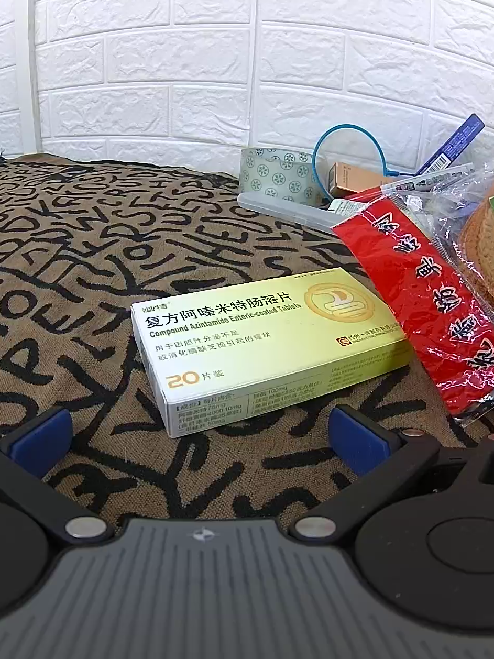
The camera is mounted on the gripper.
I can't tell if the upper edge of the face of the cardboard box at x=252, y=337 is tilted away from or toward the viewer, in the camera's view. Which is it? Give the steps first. Normal (right, down, forward): (0.07, -0.80, -0.60)
Result: away
